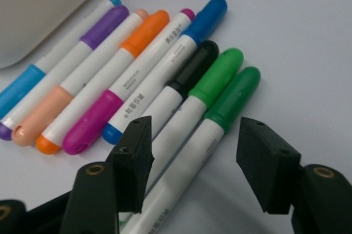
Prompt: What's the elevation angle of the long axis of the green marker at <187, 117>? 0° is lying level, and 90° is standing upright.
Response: 2 degrees

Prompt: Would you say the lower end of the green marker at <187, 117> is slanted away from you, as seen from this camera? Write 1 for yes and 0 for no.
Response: 0

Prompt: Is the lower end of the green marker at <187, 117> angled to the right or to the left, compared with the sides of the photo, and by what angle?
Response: to the left by 36 degrees

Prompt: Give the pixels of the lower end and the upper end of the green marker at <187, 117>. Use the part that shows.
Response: <140, 184> and <237, 48>

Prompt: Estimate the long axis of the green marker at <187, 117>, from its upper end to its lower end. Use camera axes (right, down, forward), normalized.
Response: [-0.57, 0.79, -0.22]

